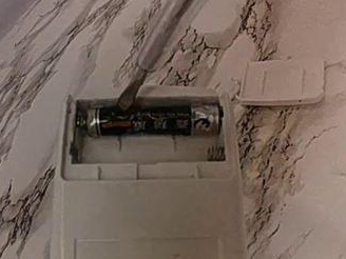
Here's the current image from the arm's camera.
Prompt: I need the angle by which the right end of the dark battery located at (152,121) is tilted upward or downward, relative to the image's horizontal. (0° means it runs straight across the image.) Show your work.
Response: Ends: right (221,120); left (82,124)
Result: upward by 1°

